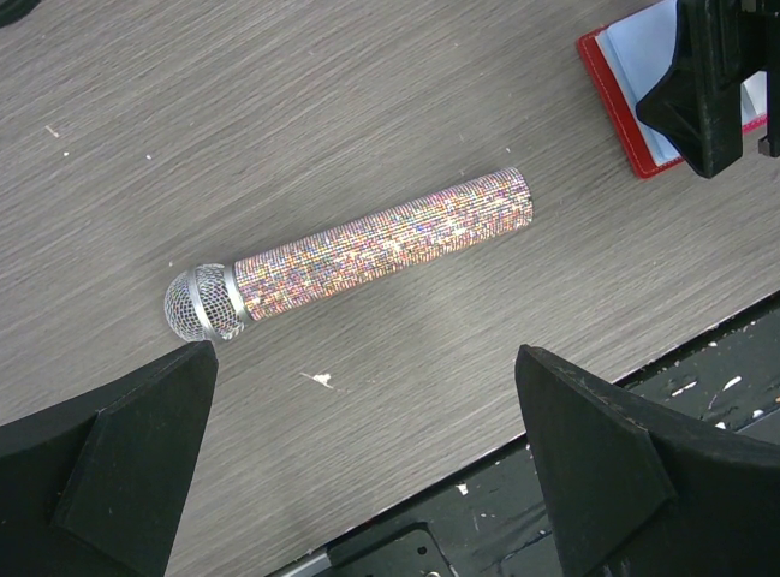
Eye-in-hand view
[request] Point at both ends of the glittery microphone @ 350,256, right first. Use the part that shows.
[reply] 529,192 and 168,322
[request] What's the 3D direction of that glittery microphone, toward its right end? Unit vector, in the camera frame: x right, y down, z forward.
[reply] x=0.94, y=-0.34, z=0.06
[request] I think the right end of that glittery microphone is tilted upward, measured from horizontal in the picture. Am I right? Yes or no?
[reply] yes
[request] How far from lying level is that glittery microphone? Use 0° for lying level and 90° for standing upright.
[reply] 2°
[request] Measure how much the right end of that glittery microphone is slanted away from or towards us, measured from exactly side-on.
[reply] 0°
